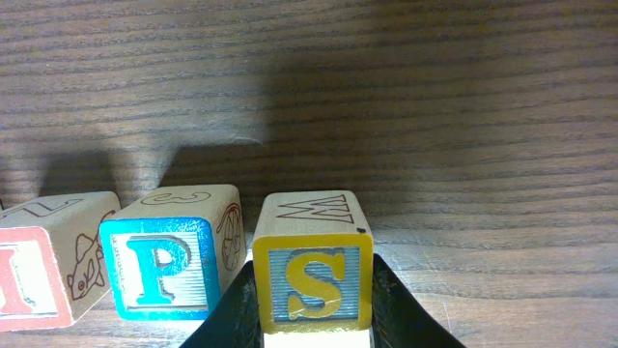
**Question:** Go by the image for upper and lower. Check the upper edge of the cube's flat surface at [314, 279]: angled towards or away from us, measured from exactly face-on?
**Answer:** Towards.

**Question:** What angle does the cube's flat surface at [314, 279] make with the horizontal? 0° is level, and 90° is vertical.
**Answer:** 2 degrees.

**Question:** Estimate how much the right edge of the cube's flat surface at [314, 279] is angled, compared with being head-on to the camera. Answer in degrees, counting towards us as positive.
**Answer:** 0

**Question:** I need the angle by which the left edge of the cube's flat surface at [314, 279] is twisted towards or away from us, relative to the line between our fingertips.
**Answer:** Away by 1 degree.

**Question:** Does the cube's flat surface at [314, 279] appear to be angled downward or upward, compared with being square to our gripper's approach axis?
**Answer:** Up.

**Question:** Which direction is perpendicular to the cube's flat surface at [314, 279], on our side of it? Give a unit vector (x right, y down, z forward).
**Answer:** [-0.01, 0.20, -0.98]

